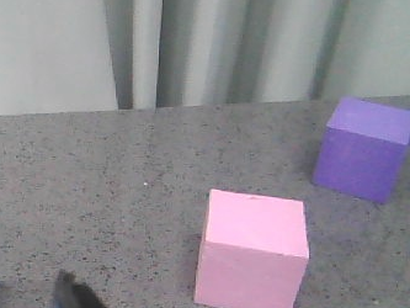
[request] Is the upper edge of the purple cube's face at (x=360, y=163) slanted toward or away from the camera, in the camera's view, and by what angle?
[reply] 30° toward
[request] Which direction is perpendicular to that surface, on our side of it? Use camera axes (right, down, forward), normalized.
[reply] (-0.36, 0.48, -0.80)
